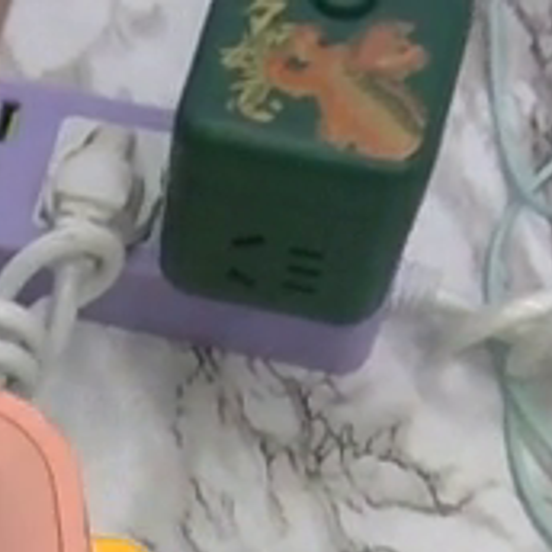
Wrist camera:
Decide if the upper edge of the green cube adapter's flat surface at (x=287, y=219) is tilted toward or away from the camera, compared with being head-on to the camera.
Toward
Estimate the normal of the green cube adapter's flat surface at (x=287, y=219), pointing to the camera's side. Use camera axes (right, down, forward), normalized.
x=-0.18, y=0.73, z=-0.66
